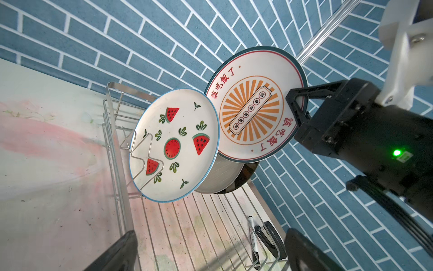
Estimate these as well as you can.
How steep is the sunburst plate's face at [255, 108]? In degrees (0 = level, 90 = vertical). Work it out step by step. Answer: Normal (right, down, forward): x=-0.50, y=-0.14, z=-0.85
Up: x=0.62, y=-0.69, z=-0.38
Result: 84 degrees
